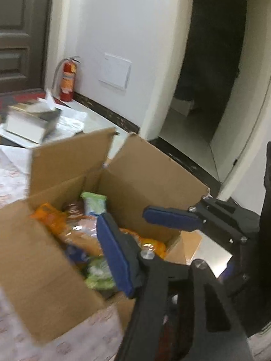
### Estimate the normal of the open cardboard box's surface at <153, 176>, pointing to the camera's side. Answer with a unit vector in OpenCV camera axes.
(-0.15, -0.18, -0.97)

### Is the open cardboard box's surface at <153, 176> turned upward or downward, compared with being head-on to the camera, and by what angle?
up by 12°

